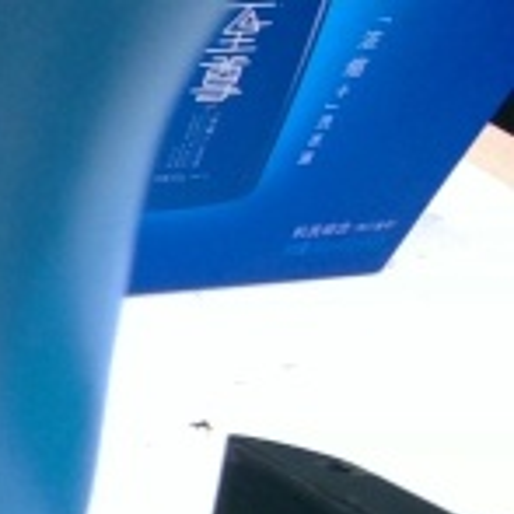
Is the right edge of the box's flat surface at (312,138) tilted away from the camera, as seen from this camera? Yes
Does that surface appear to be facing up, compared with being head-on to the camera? No
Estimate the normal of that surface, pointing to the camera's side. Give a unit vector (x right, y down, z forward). [0.50, 0.59, -0.64]
